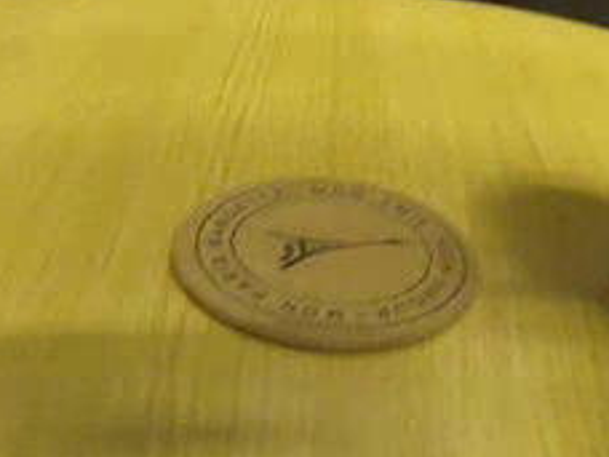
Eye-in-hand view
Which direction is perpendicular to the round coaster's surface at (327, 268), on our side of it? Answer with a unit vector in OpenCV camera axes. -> x=0.08, y=-0.82, z=-0.56
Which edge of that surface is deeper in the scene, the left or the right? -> Right.
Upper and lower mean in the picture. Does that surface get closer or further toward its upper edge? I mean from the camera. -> Further.
